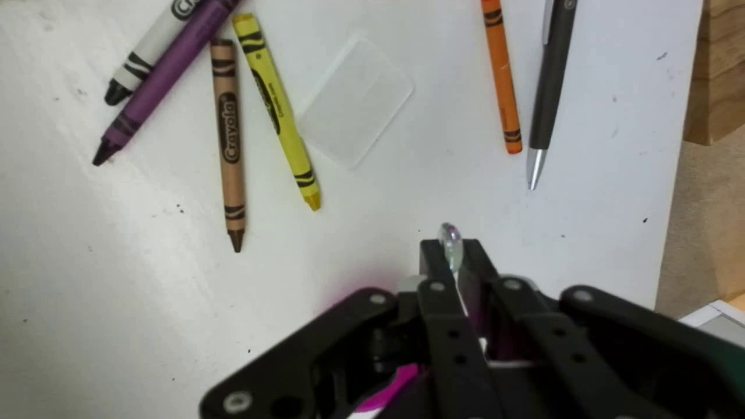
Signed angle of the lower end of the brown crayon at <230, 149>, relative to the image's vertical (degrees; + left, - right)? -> -5
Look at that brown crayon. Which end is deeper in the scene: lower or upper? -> The lower end.
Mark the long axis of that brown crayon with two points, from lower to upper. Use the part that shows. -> <238, 252> and <221, 39>
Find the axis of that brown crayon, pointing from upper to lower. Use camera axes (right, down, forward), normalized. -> (-0.05, 0.93, 0.37)
